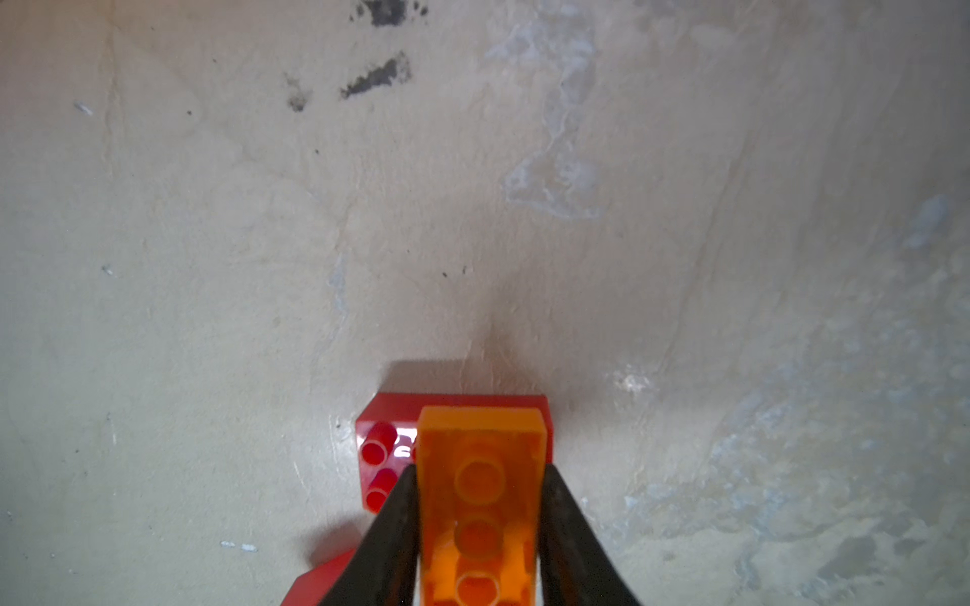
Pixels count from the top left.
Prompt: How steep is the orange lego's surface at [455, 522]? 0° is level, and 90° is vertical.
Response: 10 degrees

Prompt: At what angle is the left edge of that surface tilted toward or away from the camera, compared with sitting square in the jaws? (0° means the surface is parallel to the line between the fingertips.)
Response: Away by 2 degrees

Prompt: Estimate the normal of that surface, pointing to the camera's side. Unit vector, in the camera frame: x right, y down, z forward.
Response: (-0.01, 0.04, -1.00)

